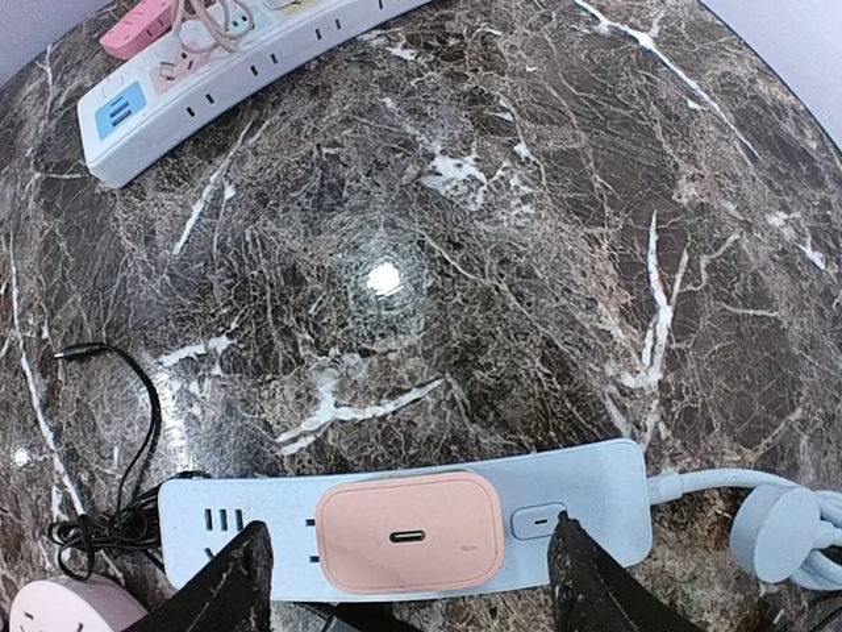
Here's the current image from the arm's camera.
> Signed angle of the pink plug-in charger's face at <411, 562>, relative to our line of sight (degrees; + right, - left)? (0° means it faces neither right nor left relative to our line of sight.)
-6
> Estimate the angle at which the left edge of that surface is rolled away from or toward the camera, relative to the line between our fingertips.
6 deg away
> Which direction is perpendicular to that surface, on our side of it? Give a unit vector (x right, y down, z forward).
[-0.08, -0.30, -0.95]
